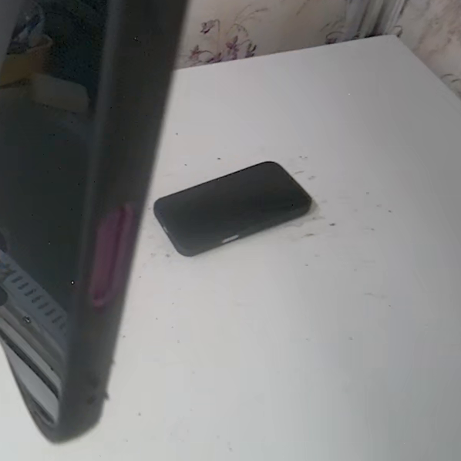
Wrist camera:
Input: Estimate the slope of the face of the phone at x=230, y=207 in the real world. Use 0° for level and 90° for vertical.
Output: 2 deg
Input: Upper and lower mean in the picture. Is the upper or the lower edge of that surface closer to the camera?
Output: lower
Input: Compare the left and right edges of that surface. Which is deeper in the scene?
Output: right
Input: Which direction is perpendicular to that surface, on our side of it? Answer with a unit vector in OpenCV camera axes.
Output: (0.17, -0.63, -0.76)
